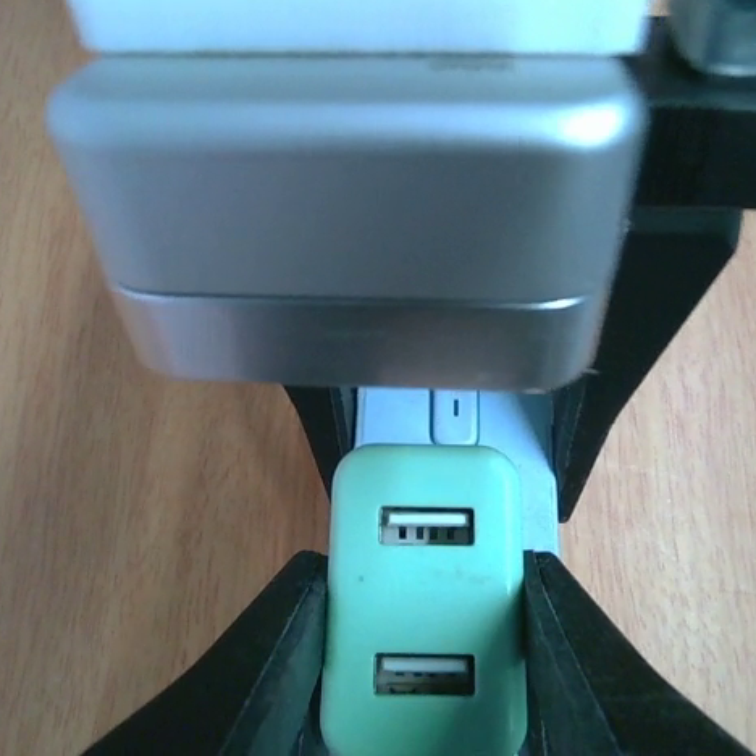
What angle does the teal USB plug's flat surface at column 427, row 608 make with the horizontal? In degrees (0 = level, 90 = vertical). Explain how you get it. Normal (right, down, forward): [-0.07, -0.25, -0.97]
Up: [-0.02, -0.24, -0.97]
Result: 3°
